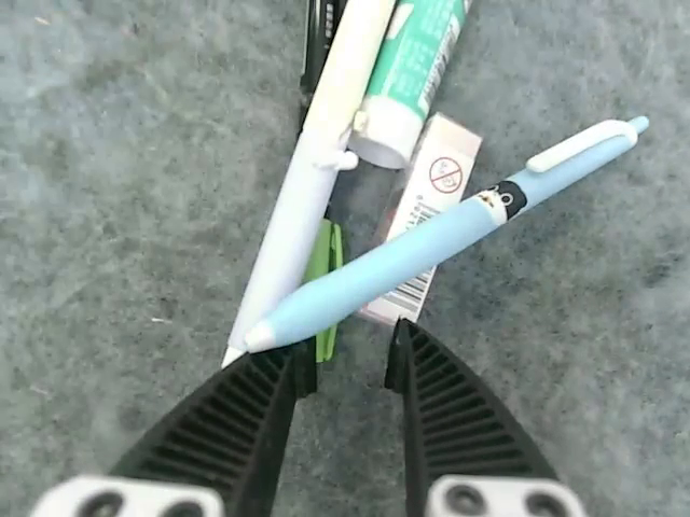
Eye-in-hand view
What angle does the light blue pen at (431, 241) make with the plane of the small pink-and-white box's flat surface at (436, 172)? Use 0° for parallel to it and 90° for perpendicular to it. 3 deg.
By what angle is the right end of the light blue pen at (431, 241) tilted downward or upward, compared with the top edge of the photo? 30 deg up.
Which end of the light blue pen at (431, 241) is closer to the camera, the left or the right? Left.
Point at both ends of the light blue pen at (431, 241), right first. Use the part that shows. (646, 116) and (246, 349)
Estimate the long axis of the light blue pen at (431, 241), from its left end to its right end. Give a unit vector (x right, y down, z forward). [0.85, -0.47, 0.24]
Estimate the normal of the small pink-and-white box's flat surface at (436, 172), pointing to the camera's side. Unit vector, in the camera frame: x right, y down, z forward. [0.17, -0.09, -0.98]
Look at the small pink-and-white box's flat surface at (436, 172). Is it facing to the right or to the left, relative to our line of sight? Right.
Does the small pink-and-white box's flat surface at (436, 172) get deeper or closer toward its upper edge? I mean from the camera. Deeper.
